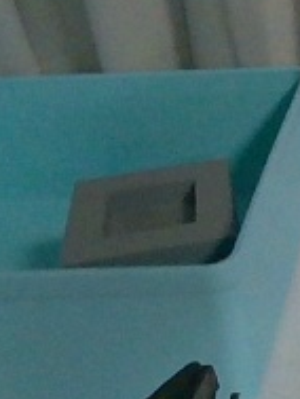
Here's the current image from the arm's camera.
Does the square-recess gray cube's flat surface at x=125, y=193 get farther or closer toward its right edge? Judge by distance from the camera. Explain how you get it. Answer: Normal (right, down, forward): (-0.22, -0.83, -0.52)
Result: closer
